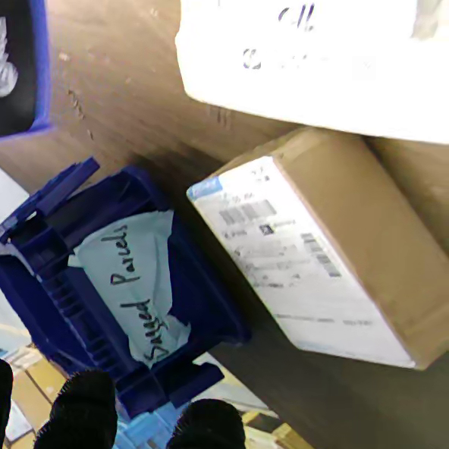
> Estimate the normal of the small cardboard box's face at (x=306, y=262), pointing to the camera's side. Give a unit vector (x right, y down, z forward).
x=-0.64, y=0.51, z=-0.58
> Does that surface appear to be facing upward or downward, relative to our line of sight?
downward
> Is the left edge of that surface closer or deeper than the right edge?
deeper
